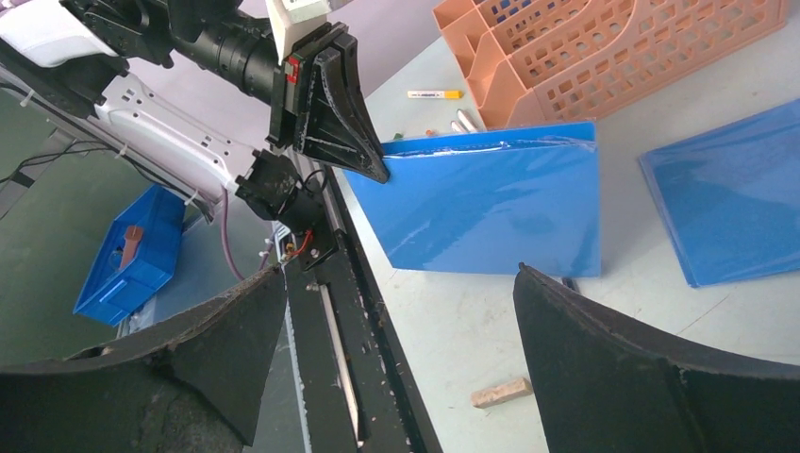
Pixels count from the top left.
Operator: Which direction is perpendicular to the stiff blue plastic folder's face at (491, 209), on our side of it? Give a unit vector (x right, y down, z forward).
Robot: (-0.32, 0.74, -0.59)
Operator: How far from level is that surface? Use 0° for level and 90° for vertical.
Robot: 79°
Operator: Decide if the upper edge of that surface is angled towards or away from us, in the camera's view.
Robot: towards us
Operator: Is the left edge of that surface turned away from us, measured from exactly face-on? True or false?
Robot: true
